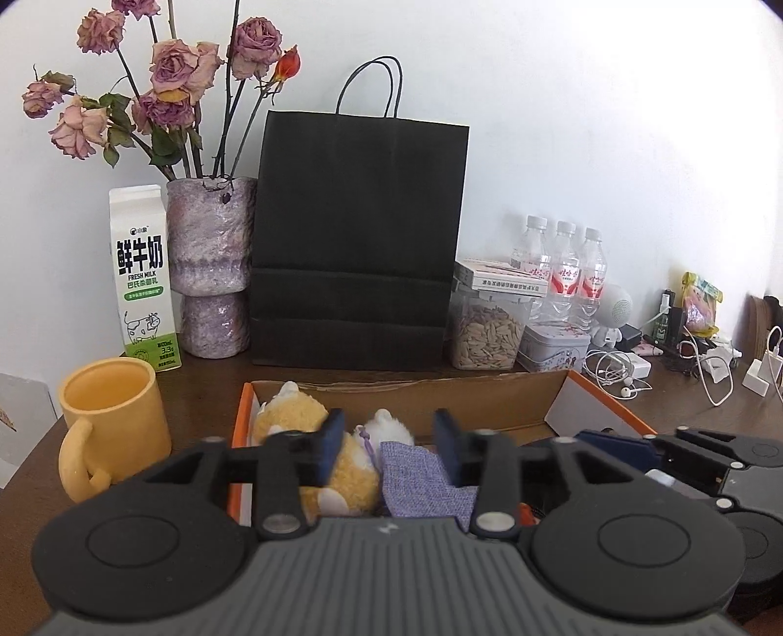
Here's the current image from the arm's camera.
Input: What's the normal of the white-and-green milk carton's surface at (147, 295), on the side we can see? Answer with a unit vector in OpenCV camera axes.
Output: (0.72, 0.27, -0.64)
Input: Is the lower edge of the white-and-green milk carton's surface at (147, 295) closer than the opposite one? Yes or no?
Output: no
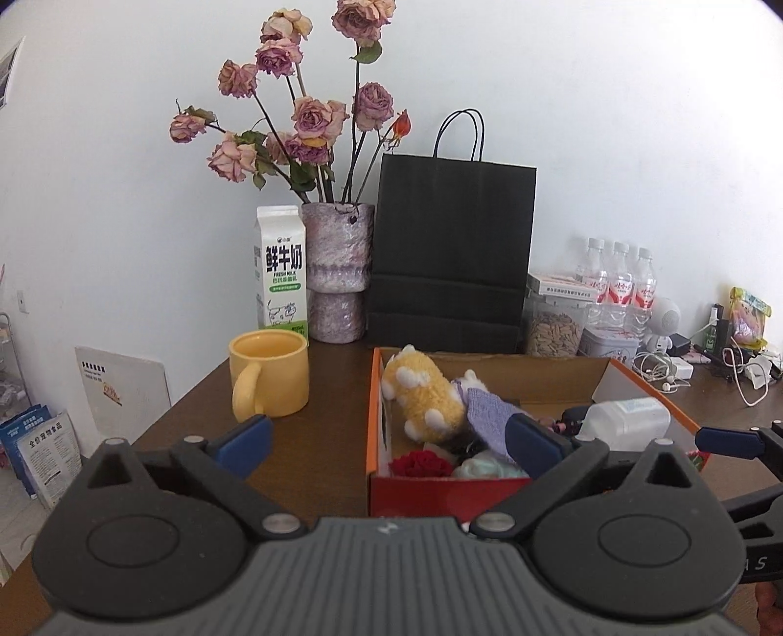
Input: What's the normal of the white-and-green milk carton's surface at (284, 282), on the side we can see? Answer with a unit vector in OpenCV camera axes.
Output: (0.52, 0.26, -0.82)
